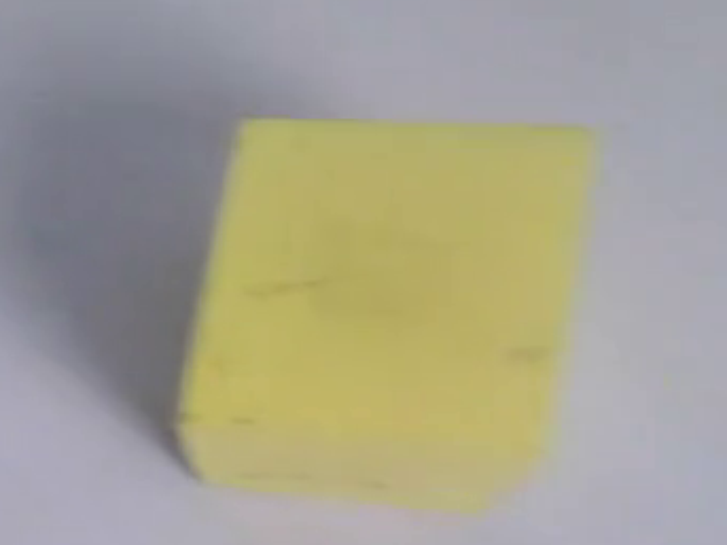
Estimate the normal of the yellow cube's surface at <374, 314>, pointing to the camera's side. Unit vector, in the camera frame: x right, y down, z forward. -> [0.05, -0.36, -0.93]
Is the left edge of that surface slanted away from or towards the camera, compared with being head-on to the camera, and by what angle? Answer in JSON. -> {"direction": "towards", "degrees": 4}
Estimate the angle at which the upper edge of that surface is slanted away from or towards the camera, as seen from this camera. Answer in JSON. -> {"direction": "away", "degrees": 19}
